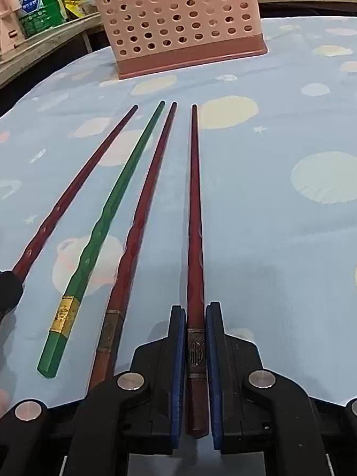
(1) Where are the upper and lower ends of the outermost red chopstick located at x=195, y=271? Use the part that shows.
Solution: x=194, y=105 and x=197, y=437
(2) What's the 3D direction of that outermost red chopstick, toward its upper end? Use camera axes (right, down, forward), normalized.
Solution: (0.03, -0.71, 0.71)
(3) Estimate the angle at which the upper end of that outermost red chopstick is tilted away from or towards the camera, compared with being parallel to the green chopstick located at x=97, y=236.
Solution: 5° away from the camera.
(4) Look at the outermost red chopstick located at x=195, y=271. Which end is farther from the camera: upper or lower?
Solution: The upper end.
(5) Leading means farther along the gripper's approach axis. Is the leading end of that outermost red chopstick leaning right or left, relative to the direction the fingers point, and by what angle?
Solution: 1° left.
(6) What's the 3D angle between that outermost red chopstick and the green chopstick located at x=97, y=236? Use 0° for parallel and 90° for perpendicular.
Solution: 10°.
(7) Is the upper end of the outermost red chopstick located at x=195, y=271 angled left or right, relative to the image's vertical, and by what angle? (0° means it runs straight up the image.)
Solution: 1° left.
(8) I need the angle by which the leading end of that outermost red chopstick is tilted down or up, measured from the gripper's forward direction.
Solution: 30° up.
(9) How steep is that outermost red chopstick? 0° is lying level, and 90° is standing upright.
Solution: 2°.
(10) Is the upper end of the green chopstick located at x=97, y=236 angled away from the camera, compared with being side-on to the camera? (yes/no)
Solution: Yes.
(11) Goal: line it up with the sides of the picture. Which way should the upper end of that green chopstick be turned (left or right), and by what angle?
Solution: Turn it 24° left.
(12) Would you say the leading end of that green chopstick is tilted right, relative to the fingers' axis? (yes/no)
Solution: Yes.
